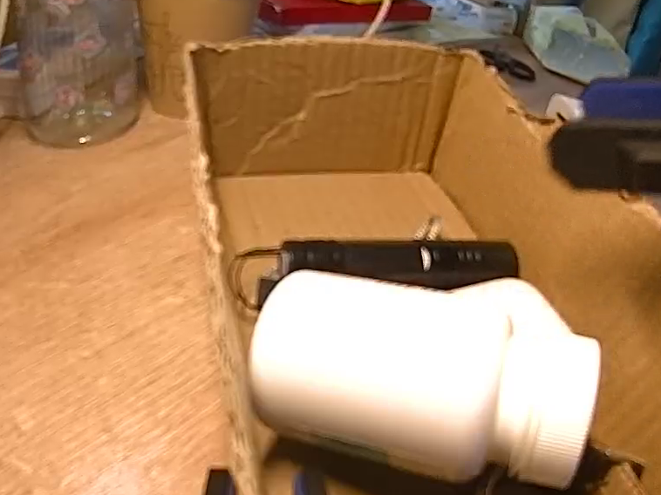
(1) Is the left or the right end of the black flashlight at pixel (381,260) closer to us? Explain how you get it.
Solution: Ends: left (241,256); right (519,269)
Axis, right to left (right, down, forward): x=-0.97, y=-0.03, z=-0.24
Result: The left end.
